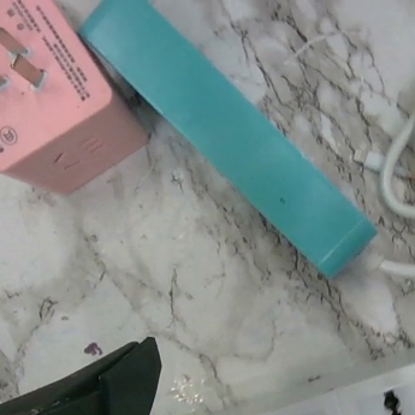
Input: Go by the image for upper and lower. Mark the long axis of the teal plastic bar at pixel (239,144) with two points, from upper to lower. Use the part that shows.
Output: (101,3) and (352,259)
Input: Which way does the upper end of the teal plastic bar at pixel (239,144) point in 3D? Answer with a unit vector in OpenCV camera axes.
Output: [-0.69, -0.69, 0.22]
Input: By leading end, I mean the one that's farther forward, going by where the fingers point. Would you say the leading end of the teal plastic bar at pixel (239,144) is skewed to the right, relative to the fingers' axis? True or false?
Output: false
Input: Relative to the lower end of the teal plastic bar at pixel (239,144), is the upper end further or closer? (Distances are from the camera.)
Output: further
